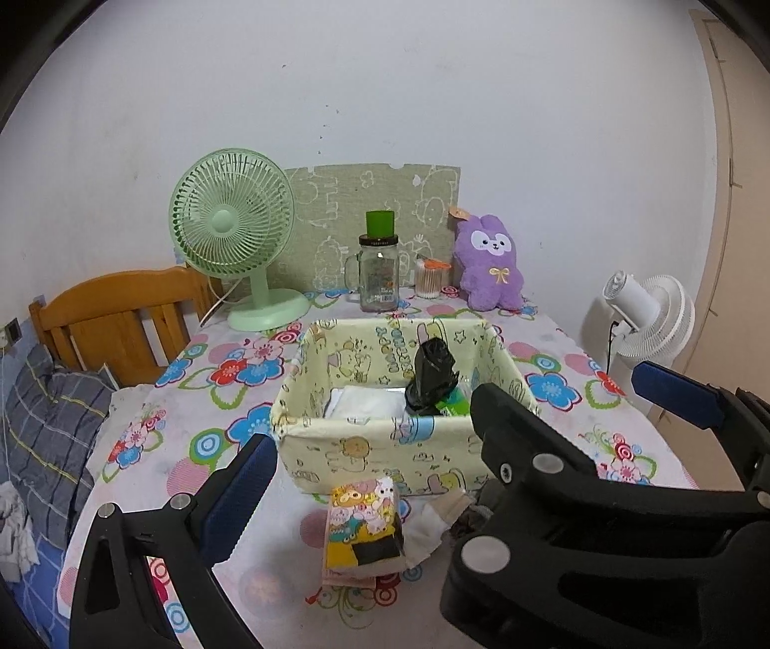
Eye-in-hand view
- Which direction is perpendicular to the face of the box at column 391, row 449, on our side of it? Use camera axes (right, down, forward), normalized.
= x=0.03, y=0.46, z=-0.89
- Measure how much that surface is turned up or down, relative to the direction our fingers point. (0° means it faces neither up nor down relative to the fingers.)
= 17 degrees down
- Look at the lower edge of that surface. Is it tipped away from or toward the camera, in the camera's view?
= away
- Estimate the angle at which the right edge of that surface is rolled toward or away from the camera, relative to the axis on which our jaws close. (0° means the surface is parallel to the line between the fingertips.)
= 4 degrees away
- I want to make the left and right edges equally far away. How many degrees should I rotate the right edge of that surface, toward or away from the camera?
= turn it 4 degrees toward the camera
